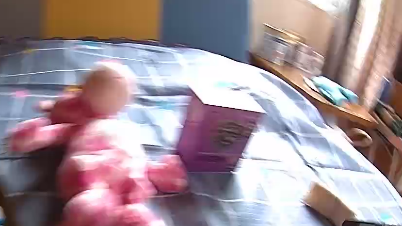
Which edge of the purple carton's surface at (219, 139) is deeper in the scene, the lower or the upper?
the lower edge
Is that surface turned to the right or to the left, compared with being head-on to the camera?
to the right
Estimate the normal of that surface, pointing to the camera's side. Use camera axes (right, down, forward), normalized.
[0.39, 0.51, -0.77]
